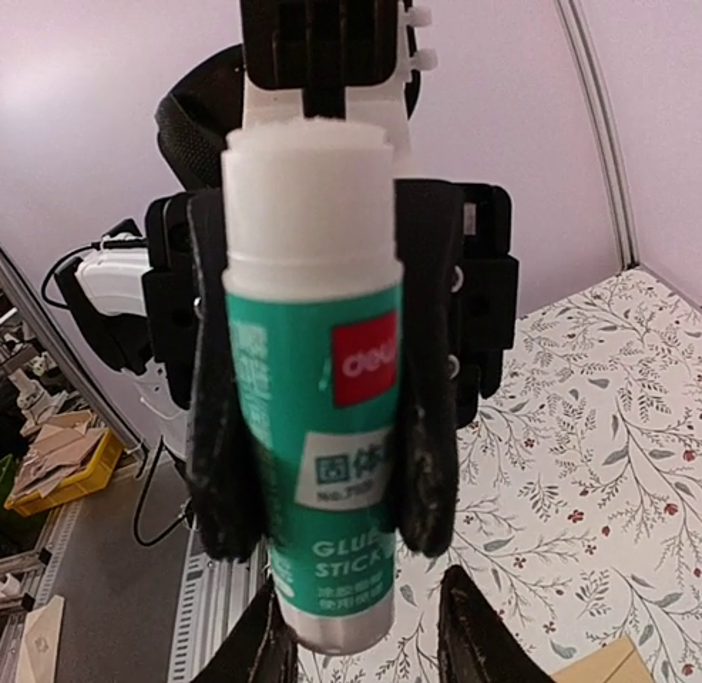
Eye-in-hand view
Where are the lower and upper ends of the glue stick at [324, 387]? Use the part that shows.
[344, 654] and [312, 119]
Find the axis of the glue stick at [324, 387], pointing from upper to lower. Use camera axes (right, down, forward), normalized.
[0.03, 0.94, 0.35]
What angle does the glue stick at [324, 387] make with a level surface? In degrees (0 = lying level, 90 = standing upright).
66°
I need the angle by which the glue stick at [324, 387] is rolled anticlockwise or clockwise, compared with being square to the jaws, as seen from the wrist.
0°
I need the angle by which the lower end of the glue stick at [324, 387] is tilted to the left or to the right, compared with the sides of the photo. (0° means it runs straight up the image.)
right by 3°
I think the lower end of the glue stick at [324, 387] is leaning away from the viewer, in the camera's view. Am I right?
yes
